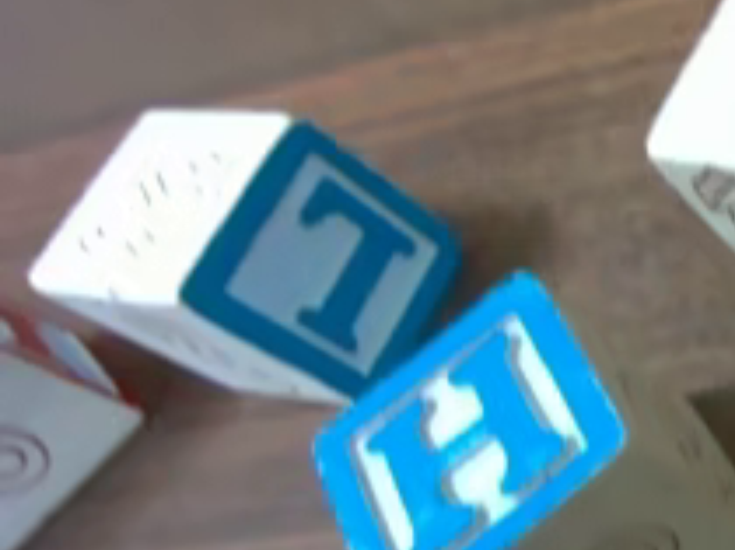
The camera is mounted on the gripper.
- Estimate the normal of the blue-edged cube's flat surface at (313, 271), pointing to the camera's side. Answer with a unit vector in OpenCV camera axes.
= [0.56, 0.05, -0.83]
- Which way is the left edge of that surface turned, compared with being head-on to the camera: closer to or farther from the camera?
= closer
